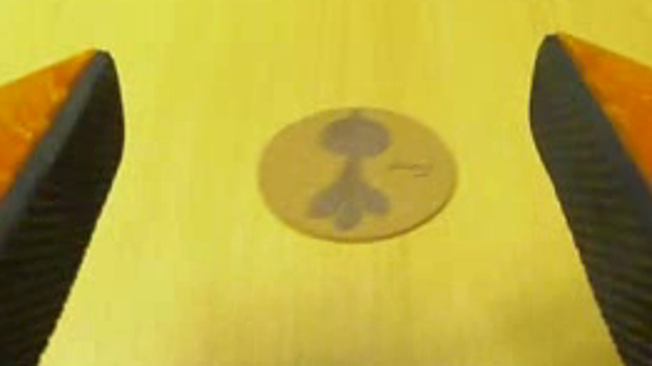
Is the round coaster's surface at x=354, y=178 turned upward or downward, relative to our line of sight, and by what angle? 31° up
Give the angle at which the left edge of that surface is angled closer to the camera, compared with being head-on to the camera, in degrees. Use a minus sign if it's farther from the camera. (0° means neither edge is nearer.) 1
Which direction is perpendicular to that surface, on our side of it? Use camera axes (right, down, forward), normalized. x=0.00, y=-0.51, z=-0.86
